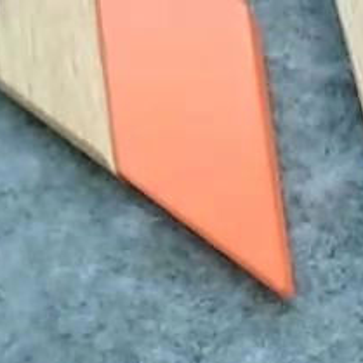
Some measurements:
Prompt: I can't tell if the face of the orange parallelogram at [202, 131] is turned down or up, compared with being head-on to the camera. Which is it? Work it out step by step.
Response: Normal (right, down, forward): (-0.31, -0.30, -0.90)
Result: up

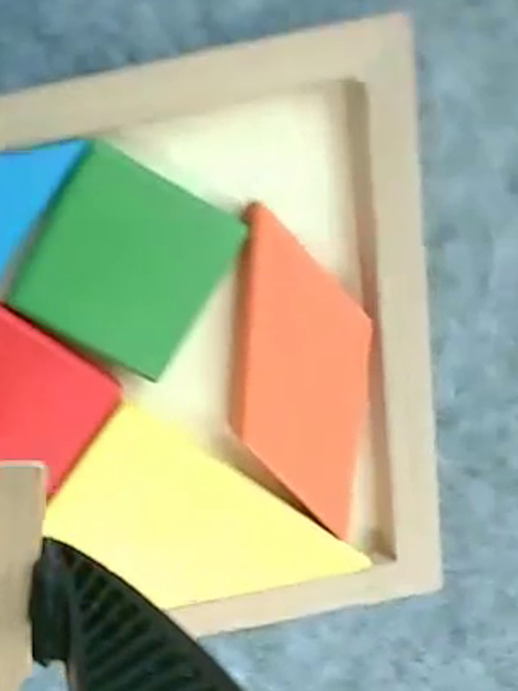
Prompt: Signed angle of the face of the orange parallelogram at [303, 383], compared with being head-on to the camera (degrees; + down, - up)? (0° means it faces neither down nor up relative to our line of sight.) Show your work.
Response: Normal (right, down, forward): (0.35, 0.17, -0.92)
Result: 14

